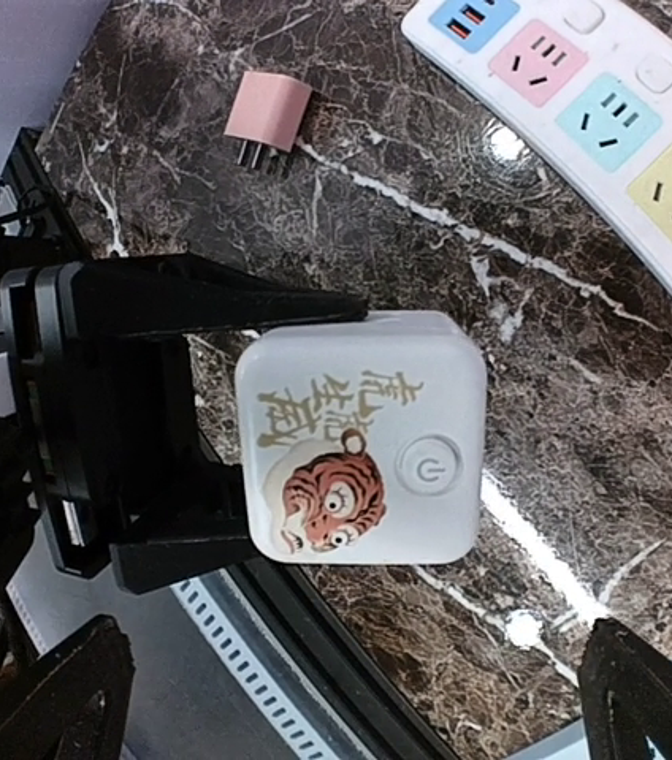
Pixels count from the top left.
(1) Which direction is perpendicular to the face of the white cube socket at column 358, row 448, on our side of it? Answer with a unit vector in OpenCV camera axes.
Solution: x=-0.11, y=0.22, z=-0.97
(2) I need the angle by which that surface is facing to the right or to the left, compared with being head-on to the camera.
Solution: 4 degrees to the left
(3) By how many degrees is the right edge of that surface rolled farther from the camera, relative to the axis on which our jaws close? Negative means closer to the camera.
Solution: -4
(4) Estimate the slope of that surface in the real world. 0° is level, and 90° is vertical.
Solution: 27 degrees
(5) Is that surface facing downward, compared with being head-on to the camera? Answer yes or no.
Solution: yes
